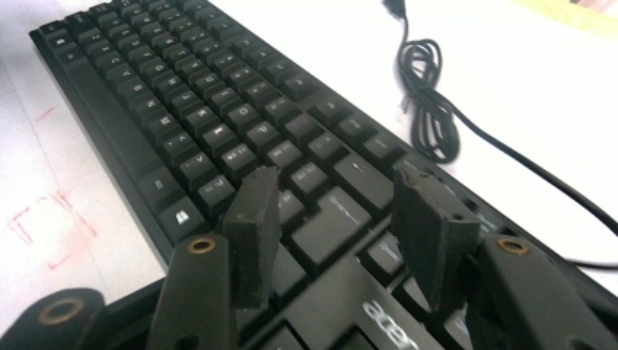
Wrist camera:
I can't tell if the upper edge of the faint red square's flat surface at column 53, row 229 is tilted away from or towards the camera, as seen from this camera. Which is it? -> Away from the camera.
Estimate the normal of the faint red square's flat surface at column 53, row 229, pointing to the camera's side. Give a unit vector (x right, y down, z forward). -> [0.00, -0.58, -0.82]
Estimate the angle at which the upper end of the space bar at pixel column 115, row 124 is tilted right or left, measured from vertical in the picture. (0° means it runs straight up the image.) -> 34° left.
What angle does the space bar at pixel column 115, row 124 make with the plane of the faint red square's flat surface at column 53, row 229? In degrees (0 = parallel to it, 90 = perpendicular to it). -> 0°.
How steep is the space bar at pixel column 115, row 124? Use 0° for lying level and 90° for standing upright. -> 0°.
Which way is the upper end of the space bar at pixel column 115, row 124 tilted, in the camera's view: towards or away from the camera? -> Away from the camera.
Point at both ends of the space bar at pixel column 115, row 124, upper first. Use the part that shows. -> column 76, row 67 and column 149, row 174
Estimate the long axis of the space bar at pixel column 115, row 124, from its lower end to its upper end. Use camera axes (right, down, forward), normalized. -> [-0.65, -0.61, 0.45]
